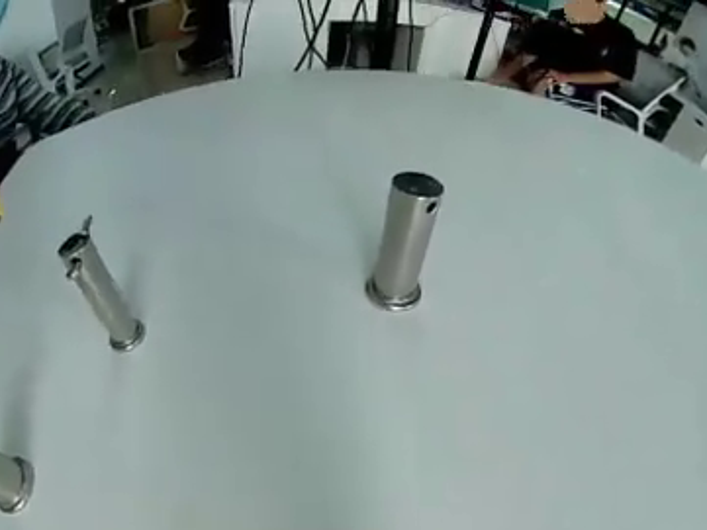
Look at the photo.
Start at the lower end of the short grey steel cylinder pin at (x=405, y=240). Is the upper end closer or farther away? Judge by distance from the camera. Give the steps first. Ends: upper (x=419, y=172); lower (x=390, y=309)
Axis, lower to upper (right, down, forward): [0.06, -0.73, -0.68]
Result: Closer.
